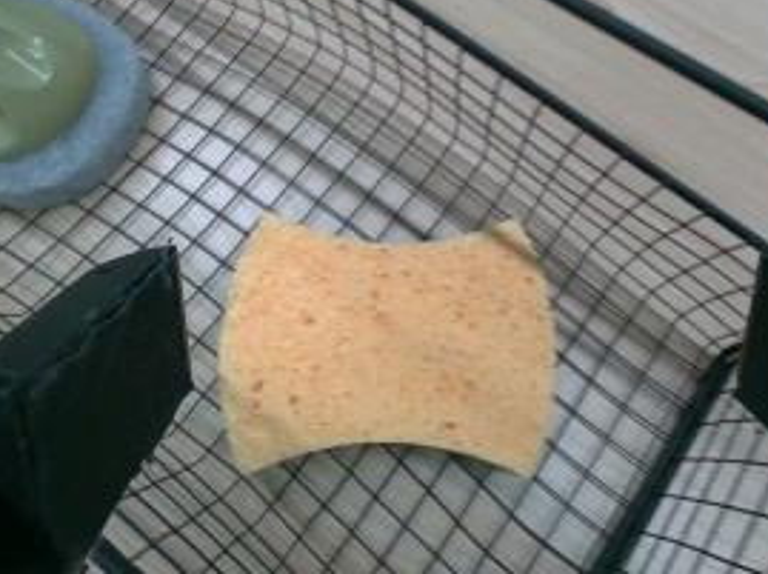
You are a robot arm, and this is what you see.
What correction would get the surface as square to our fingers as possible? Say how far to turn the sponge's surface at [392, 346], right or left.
Turn it left by 3°.
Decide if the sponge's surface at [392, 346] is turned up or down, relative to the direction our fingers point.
Up.
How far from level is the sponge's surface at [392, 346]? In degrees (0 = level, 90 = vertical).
3°.
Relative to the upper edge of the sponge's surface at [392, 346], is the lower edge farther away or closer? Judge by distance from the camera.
Closer.
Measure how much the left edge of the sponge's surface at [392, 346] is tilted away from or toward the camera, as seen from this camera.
Toward by 1°.
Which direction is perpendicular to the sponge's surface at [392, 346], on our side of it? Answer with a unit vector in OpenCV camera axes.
x=0.01, y=-0.29, z=-0.96
